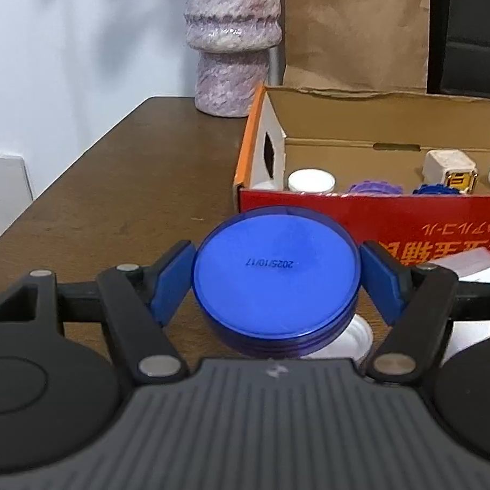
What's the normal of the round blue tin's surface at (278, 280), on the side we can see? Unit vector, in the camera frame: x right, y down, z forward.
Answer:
x=-0.11, y=-0.65, z=-0.75
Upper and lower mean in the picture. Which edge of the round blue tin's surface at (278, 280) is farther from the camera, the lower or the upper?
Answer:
upper
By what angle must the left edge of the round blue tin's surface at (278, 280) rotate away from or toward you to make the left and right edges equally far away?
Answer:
turn it toward me by 4°
